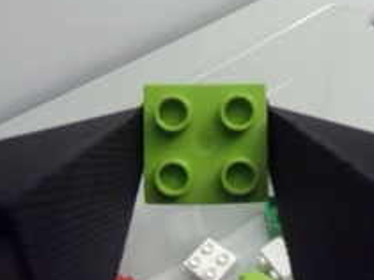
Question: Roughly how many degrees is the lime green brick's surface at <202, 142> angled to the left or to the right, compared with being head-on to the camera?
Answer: 2 deg right

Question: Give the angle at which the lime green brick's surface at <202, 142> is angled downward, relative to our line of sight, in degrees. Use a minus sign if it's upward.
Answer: -5

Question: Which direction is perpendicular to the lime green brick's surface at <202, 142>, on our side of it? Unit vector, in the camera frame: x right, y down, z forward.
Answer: x=0.00, y=-0.10, z=-0.99

